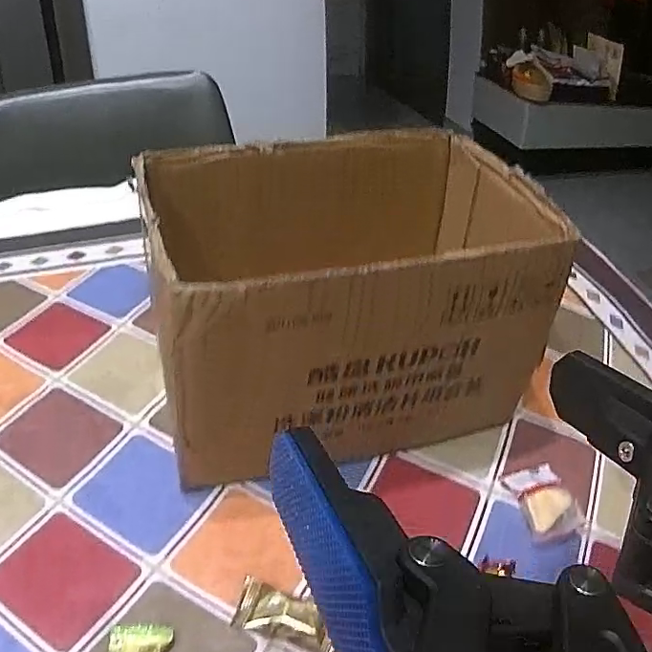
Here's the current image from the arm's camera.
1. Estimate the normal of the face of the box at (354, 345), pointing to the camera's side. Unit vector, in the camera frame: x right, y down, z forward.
(0.32, 0.64, -0.70)
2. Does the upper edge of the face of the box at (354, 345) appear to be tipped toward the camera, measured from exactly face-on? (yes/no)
yes
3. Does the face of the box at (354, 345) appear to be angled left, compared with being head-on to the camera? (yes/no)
no
